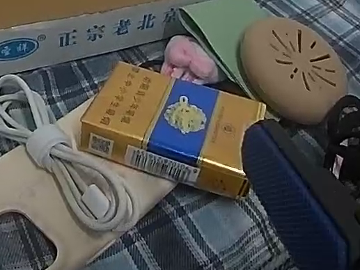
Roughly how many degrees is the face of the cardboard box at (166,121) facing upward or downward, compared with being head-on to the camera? Up by 44 degrees
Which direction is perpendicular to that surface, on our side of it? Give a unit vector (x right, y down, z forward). x=0.21, y=-0.66, z=-0.72
